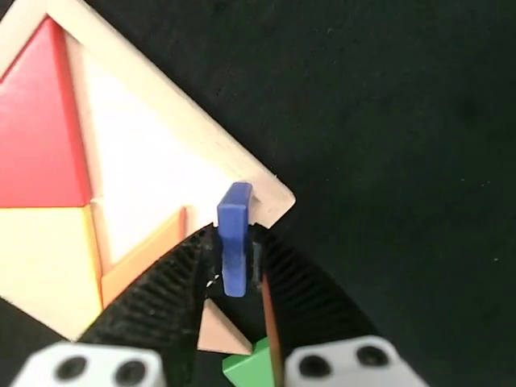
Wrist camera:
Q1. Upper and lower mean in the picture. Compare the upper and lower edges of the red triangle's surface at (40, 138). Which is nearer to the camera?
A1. Upper

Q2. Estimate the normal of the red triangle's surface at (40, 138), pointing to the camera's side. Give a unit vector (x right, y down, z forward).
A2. (0.04, 0.31, -0.95)

